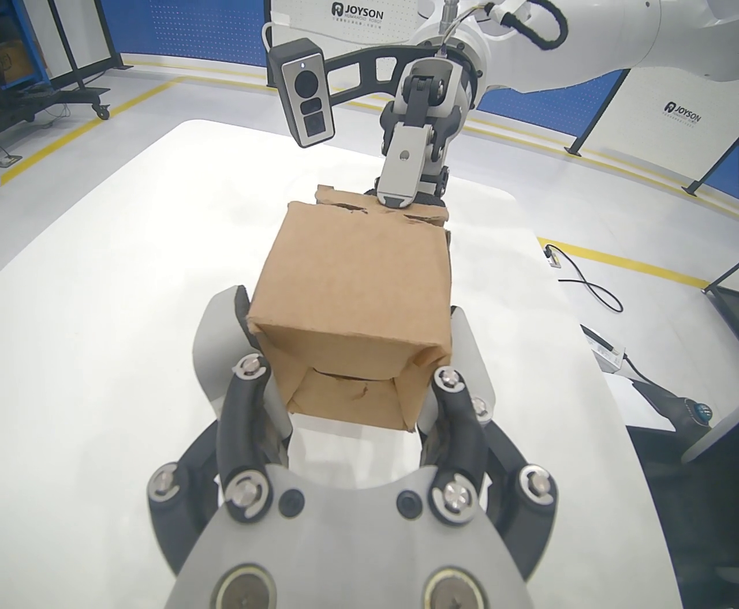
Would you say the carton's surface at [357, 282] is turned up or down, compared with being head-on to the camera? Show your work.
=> Normal (right, down, forward): (0.08, -0.55, -0.83)
Result: Up.
